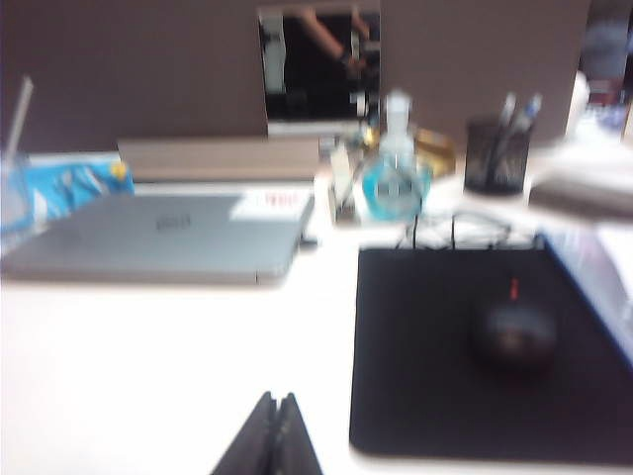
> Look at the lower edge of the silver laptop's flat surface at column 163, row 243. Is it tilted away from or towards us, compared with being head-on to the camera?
towards us
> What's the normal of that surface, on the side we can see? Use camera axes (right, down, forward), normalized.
(-0.06, -0.90, -0.44)
